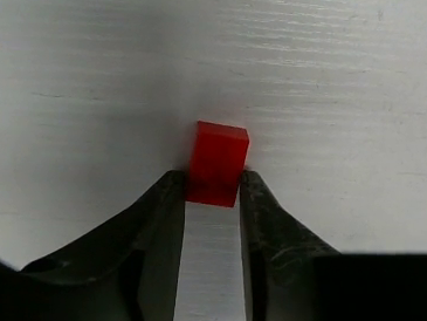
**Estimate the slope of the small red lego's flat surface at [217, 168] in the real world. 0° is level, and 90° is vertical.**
2°

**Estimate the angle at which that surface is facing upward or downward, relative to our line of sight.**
downward by 28°

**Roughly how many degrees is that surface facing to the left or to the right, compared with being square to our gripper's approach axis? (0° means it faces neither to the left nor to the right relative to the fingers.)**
to the right by 4°

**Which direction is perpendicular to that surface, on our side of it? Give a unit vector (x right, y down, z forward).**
(0.02, 0.45, -0.89)

